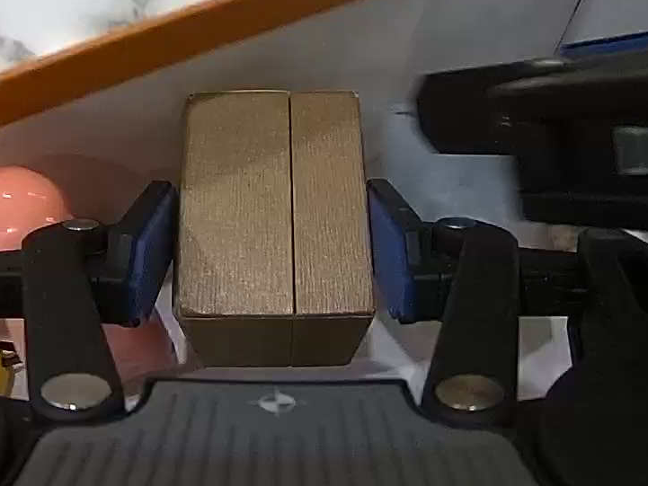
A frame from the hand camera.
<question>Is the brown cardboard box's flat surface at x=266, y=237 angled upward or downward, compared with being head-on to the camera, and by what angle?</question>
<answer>Up by 27 degrees</answer>
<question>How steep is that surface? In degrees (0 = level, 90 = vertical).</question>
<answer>5 degrees</answer>
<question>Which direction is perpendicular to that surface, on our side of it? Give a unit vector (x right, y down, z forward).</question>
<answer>(0.05, -0.44, -0.90)</answer>
